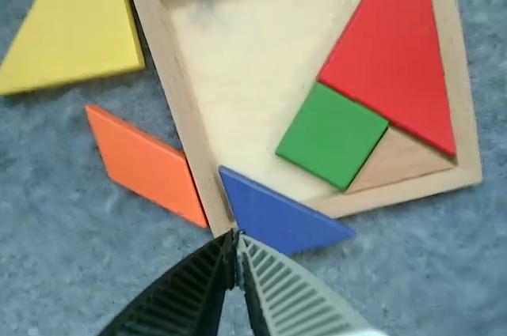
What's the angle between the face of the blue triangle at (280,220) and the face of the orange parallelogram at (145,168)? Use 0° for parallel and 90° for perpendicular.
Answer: 2°
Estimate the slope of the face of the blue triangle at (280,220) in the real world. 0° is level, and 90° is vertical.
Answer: 2°
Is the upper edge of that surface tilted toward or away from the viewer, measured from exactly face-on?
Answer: toward
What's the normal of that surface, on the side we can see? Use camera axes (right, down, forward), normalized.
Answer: (-0.06, 0.18, -0.98)
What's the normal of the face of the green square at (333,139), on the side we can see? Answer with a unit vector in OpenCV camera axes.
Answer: (-0.05, 0.18, -0.98)
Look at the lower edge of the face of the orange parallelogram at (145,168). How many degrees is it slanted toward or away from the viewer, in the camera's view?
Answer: 12° away
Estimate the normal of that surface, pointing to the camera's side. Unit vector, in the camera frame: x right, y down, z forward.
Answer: (-0.03, 0.19, -0.98)
